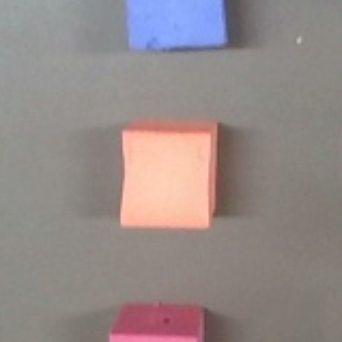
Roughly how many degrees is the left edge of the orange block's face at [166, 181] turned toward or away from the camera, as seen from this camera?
7° away from the camera
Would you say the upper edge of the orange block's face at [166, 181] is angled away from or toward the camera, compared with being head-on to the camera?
toward the camera
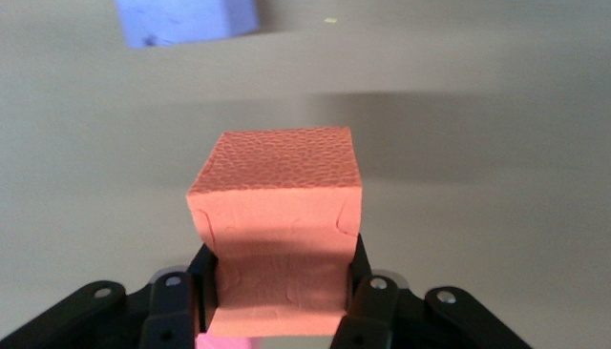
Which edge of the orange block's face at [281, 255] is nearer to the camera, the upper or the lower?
the upper edge
